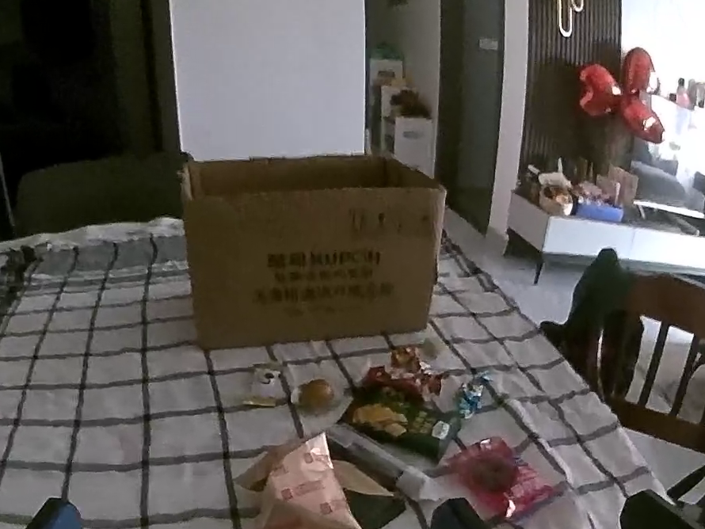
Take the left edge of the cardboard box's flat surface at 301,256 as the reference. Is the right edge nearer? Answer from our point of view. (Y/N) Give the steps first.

Normal (right, down, forward): (0.27, 0.42, -0.87)
Result: N

